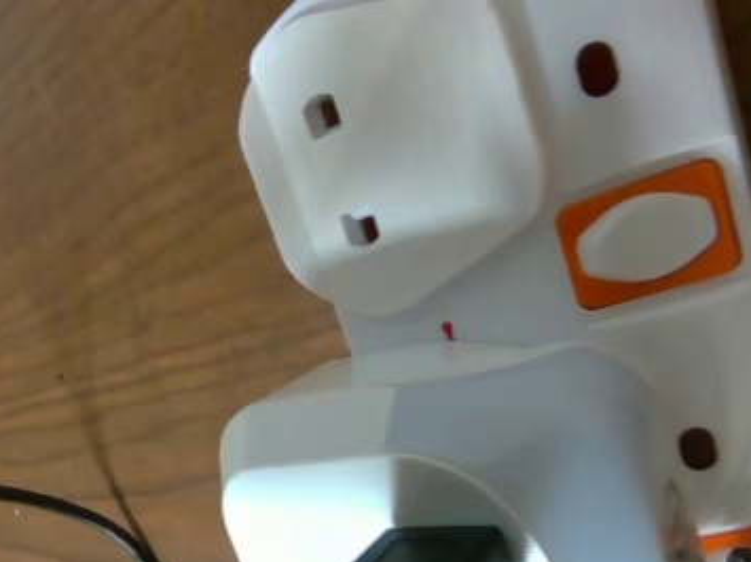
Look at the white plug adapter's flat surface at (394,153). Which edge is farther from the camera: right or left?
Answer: Left.
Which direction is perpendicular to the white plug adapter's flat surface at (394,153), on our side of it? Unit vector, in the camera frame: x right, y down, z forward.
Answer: (-0.52, 0.24, -0.82)
